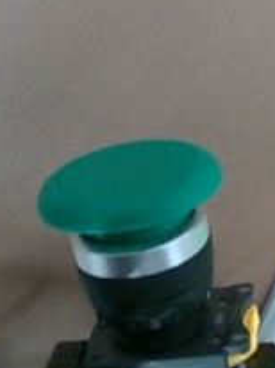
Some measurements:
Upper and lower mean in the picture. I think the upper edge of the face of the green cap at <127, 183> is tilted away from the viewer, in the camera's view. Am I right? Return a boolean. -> true
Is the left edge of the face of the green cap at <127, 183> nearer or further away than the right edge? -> further away
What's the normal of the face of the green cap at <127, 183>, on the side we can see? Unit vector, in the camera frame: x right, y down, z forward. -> x=-0.19, y=-0.87, z=-0.46
